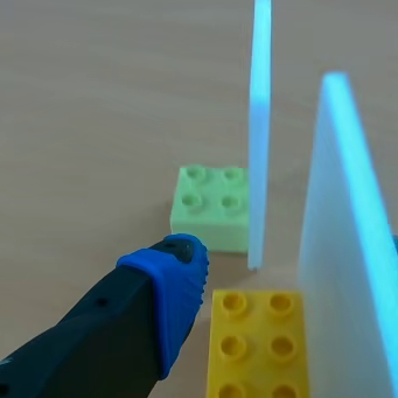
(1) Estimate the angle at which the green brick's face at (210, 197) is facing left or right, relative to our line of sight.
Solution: left by 4 degrees
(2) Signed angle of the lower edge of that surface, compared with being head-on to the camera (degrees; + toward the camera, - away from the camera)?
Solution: 39
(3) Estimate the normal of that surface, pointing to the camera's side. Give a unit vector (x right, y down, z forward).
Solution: (-0.08, -0.62, -0.78)
